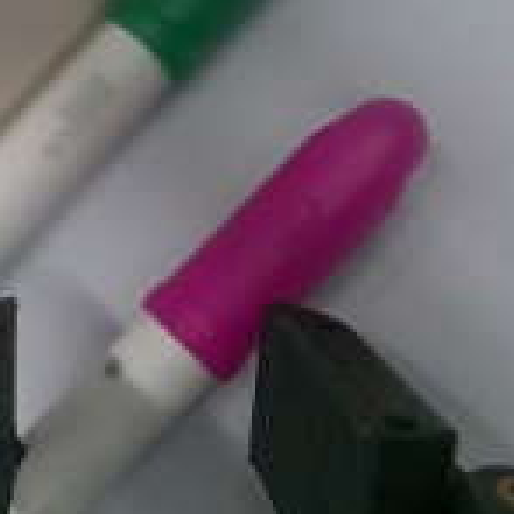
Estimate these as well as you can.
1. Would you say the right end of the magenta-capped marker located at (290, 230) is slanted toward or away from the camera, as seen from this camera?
away
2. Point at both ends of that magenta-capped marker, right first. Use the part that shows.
(416, 111) and (176, 338)
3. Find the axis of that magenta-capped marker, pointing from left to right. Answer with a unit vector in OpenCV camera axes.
[0.71, -0.69, 0.17]
